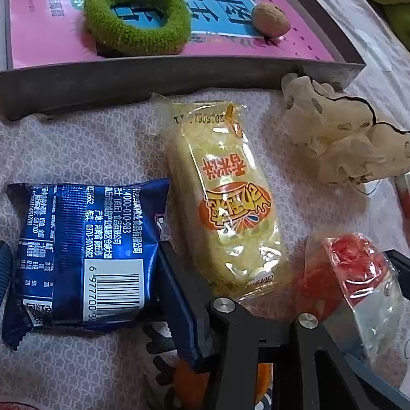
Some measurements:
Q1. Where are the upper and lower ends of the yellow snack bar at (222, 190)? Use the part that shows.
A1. (182, 86) and (250, 297)

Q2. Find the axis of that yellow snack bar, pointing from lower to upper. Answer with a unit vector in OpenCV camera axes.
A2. [-0.29, -0.94, 0.19]

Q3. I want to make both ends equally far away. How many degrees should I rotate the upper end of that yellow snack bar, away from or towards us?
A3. turn it 14 degrees towards us

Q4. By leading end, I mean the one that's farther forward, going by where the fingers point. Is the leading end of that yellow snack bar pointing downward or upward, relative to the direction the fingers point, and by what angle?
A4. 51 degrees up

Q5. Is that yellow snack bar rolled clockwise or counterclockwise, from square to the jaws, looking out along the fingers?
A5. CCW

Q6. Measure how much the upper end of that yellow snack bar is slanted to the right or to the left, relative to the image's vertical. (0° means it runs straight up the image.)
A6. 18 degrees left

